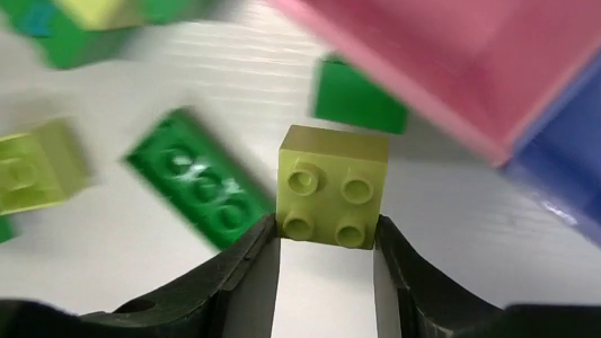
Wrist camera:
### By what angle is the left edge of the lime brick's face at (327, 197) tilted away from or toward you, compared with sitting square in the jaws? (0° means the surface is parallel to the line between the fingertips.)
Away by 6 degrees.

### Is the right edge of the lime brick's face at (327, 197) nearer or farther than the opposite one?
Nearer.

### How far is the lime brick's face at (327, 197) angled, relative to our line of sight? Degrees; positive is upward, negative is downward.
-24

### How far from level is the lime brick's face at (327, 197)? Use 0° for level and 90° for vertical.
2 degrees.

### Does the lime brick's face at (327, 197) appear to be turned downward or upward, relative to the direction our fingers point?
Up.

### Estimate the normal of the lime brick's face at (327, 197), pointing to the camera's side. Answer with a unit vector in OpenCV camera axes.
x=-0.19, y=0.35, z=-0.92

